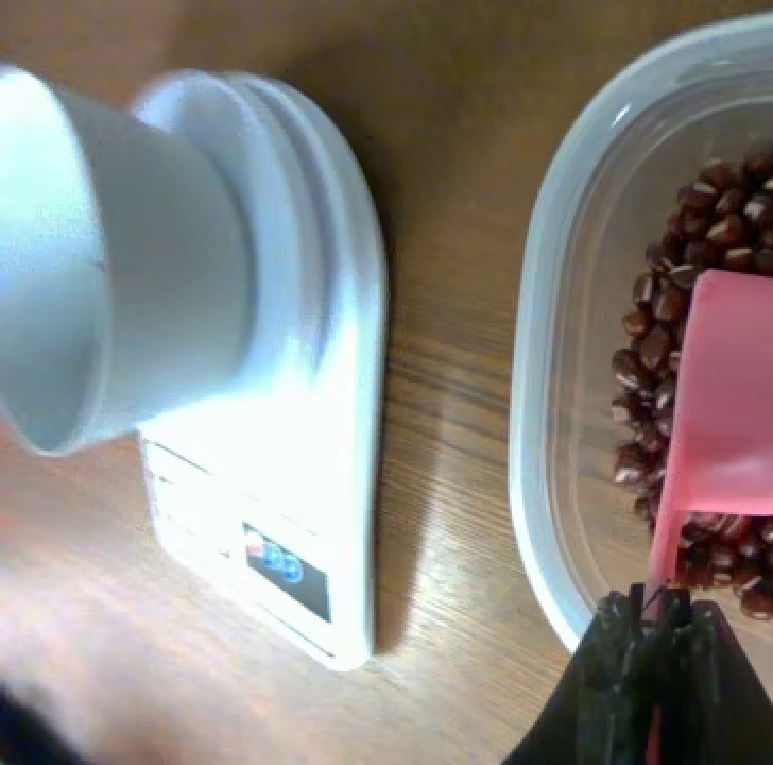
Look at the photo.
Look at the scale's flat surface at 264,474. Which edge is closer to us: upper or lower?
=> the upper edge
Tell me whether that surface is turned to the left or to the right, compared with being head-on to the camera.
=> to the left
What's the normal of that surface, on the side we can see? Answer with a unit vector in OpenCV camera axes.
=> (-0.80, 0.22, -0.55)
